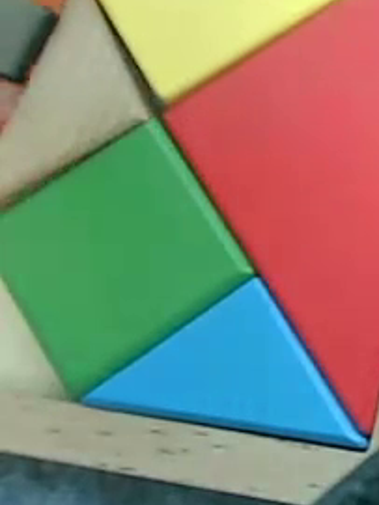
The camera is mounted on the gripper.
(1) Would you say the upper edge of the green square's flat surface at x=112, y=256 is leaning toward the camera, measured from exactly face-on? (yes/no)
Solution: no
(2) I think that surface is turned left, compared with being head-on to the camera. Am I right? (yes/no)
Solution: yes
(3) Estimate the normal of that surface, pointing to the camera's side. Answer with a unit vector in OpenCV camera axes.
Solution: x=-0.47, y=-0.20, z=-0.86
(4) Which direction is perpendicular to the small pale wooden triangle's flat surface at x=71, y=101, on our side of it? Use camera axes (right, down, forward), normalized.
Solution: x=-0.49, y=-0.21, z=-0.85
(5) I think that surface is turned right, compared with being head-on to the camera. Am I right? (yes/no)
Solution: no
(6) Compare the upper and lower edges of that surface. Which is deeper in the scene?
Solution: upper
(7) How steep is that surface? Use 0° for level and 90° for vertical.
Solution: 2 deg
